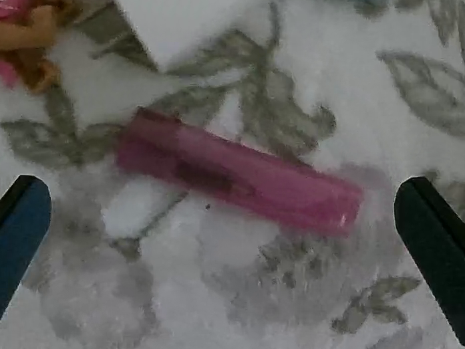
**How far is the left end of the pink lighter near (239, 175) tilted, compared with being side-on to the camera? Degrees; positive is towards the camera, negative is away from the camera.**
12

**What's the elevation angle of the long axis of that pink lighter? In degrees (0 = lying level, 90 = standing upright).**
3°

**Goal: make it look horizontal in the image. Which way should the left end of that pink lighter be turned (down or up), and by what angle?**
turn it down by 21°

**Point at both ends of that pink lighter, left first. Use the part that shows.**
(123, 129) and (356, 216)

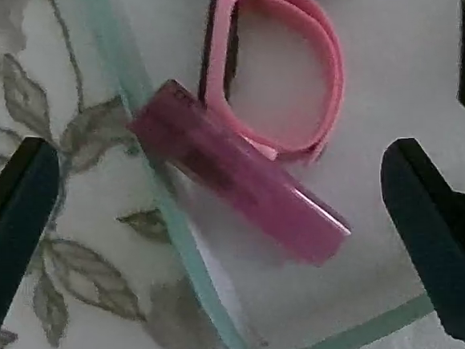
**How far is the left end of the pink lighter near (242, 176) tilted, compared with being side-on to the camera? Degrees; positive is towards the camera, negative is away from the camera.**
19

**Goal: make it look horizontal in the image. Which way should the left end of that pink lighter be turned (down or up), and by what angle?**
turn it down by 39°

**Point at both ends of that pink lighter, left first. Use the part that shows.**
(149, 99) and (338, 250)

